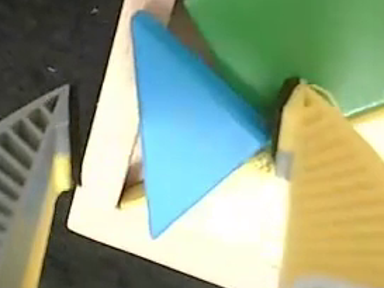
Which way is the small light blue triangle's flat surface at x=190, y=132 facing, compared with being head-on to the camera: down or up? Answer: down
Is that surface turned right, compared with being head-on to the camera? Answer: no
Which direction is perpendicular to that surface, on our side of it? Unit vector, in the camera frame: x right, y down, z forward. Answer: (-0.12, 0.46, -0.88)
